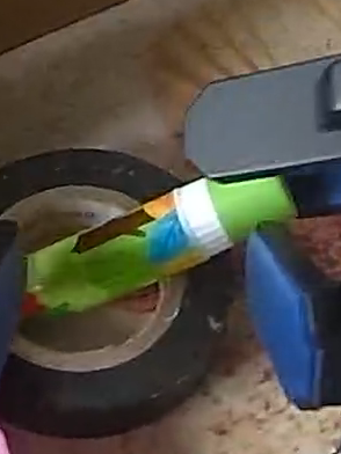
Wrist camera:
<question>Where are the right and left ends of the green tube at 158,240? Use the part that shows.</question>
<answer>285,182 and 29,296</answer>
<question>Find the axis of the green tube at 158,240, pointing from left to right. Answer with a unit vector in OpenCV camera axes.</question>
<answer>x=0.82, y=-0.37, z=-0.44</answer>
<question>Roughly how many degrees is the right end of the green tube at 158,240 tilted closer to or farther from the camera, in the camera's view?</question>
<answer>Closer by 28°.</answer>
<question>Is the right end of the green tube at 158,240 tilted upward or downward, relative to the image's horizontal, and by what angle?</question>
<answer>Up by 24°.</answer>
